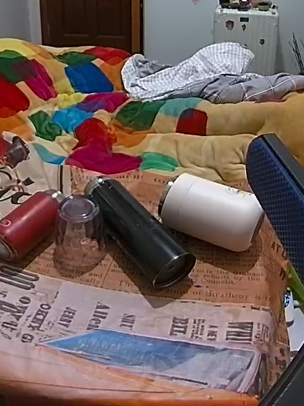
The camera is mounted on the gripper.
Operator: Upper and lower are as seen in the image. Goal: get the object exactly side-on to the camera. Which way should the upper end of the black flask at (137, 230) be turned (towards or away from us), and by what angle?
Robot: Turn it 36° towards us
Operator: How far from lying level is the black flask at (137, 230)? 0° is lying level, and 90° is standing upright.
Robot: 2°
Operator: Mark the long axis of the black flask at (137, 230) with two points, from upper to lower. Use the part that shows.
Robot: (94, 178) and (181, 281)
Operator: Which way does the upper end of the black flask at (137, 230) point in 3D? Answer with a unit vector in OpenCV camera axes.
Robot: [-0.55, -0.59, 0.59]
